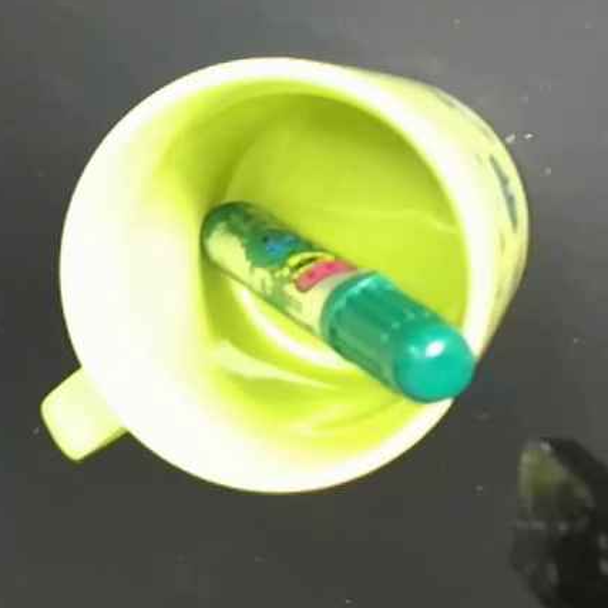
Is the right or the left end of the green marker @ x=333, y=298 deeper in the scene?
left
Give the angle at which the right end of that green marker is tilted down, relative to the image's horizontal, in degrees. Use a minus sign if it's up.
34
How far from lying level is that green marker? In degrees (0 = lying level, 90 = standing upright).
51 deg
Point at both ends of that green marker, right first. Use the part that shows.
x=465, y=387 and x=209, y=214
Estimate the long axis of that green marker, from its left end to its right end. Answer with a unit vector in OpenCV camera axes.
(0.39, 0.30, -0.87)
